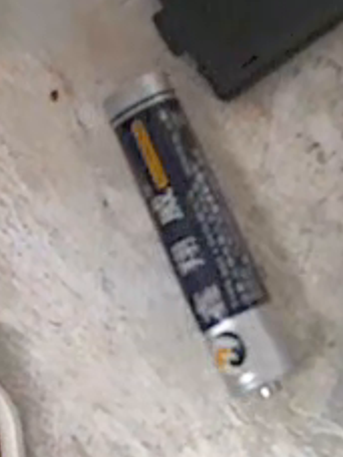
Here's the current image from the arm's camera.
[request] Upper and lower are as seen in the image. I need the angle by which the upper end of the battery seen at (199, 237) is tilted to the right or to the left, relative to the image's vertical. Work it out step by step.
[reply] Ends: upper (134, 82); lower (265, 395)
Result: 23° to the left.
